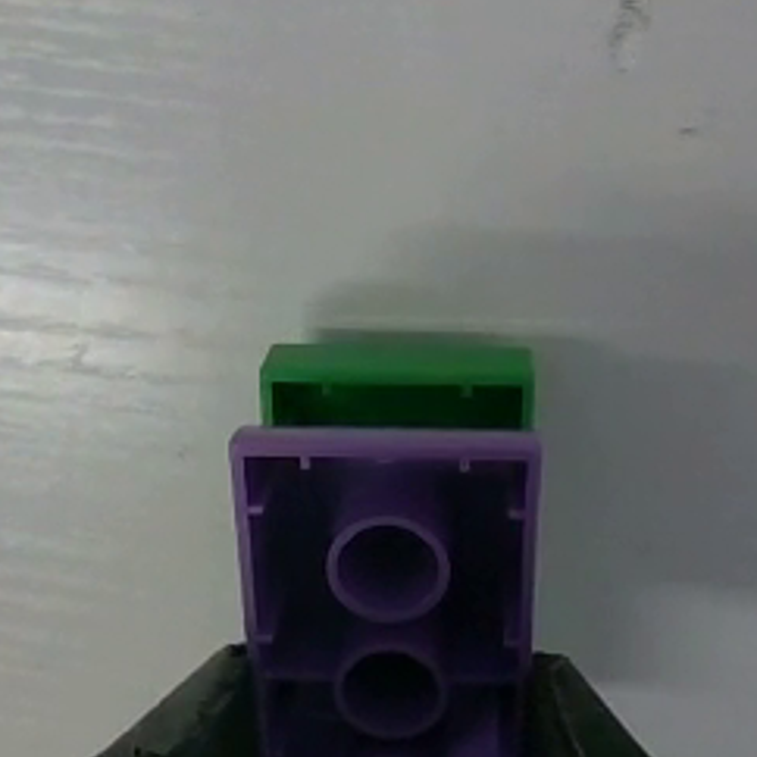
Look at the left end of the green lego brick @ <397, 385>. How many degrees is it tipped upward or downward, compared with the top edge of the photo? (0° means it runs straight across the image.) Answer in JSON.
{"direction": "none", "degrees": 0}
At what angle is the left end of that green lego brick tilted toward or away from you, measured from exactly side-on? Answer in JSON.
{"direction": "away", "degrees": 2}
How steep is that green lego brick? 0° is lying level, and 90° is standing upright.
3°
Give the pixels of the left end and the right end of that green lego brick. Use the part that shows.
<261, 384> and <533, 385>
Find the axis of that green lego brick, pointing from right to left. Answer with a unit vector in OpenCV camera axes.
[-1.00, 0.00, 0.05]
